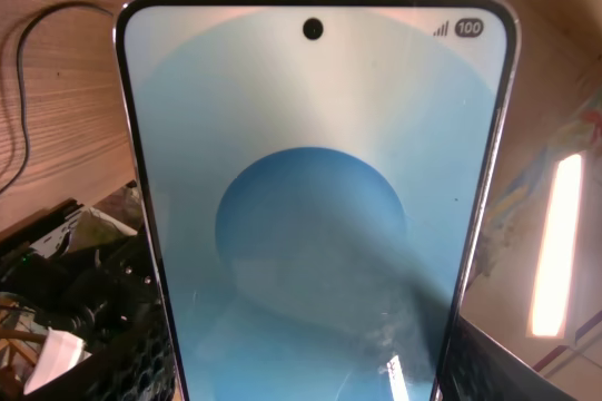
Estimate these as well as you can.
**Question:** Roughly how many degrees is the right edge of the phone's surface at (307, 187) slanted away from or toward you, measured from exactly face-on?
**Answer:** Toward me by 2 degrees

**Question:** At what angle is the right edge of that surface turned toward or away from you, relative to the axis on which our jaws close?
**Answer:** Toward me by 1 degree

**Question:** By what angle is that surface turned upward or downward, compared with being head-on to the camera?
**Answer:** Downward by 21 degrees

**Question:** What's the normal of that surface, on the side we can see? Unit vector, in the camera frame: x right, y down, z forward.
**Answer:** (-0.05, 0.39, -0.92)

